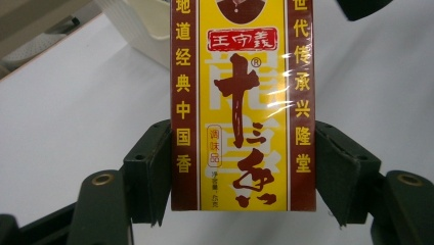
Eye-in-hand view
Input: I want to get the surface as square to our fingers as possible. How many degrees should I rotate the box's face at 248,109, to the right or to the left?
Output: Turn it right by 4°.
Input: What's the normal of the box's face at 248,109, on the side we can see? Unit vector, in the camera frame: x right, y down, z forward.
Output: [-0.06, -0.02, -1.00]
